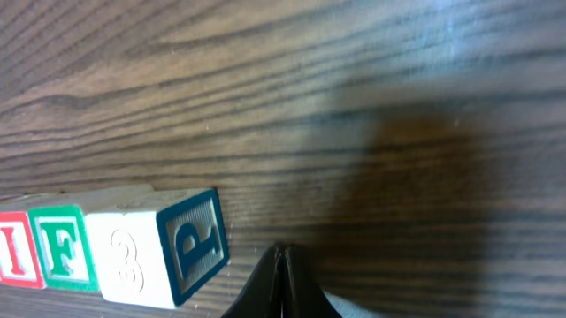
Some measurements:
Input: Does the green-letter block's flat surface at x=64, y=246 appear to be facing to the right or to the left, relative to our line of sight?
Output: left
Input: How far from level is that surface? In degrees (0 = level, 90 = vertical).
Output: 0 degrees
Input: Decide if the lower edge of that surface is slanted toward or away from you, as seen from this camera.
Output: away
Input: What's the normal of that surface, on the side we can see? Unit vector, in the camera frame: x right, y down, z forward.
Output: (-0.36, 0.15, -0.92)
